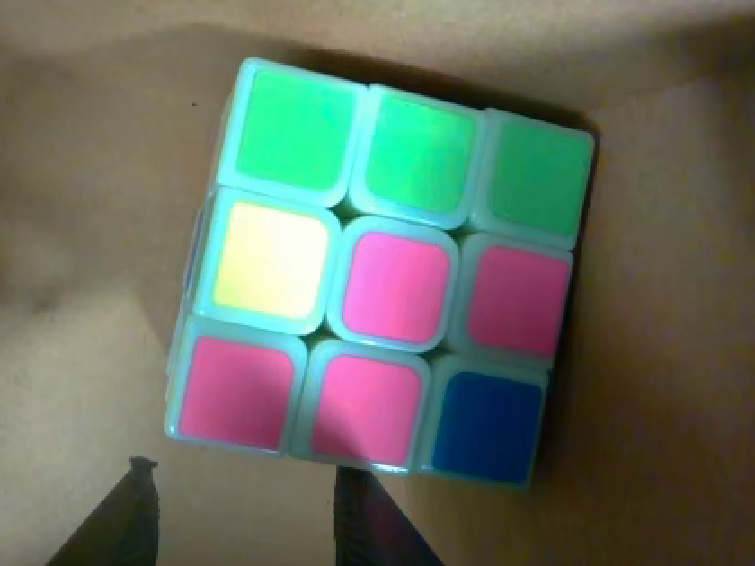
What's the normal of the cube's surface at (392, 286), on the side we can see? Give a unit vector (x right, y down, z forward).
x=0.33, y=0.05, z=-0.94
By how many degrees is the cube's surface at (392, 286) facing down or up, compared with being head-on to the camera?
3° down
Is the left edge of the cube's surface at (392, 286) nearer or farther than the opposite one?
nearer
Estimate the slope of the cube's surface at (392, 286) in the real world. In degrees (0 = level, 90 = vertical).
1°
